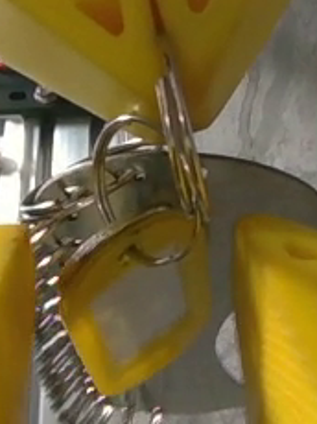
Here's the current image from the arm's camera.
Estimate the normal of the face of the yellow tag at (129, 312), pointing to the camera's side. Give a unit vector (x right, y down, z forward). x=0.30, y=0.56, z=-0.77
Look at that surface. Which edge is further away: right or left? the right edge
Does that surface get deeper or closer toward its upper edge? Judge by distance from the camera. closer
